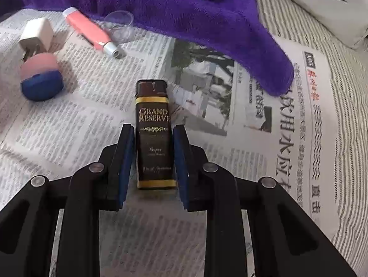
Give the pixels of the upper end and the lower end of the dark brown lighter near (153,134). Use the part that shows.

(152,79) and (154,188)

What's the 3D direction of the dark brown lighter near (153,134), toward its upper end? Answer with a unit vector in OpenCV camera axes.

(-0.08, -0.94, 0.34)

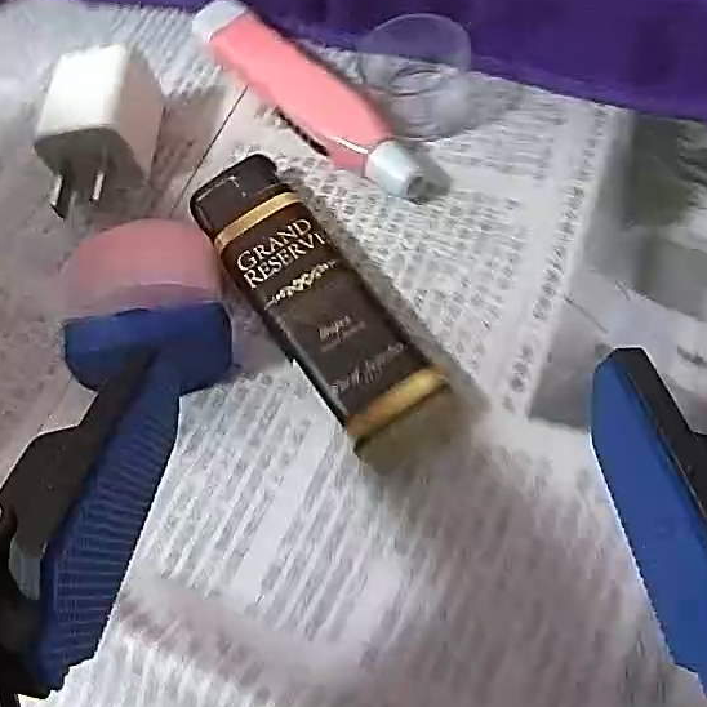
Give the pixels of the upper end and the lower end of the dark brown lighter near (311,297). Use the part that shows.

(221,171) and (404,419)

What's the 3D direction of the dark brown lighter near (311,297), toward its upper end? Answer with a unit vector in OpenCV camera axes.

(-0.53, -0.72, 0.45)

